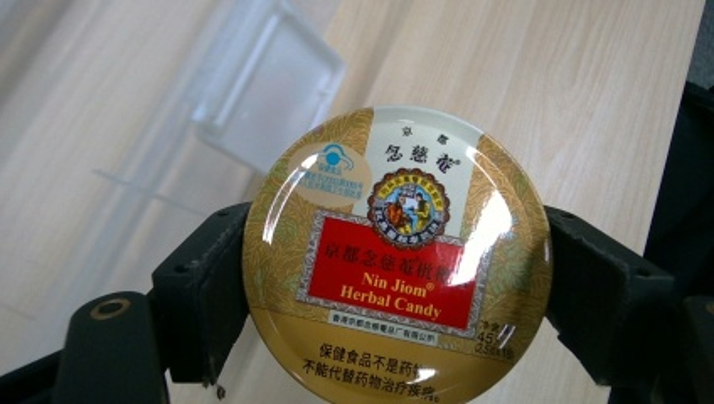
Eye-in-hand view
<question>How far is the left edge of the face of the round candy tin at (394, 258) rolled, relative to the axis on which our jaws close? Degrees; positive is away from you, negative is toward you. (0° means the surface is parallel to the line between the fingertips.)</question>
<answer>1</answer>
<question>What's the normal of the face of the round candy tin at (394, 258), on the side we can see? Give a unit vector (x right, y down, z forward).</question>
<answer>(-0.02, -0.05, -1.00)</answer>
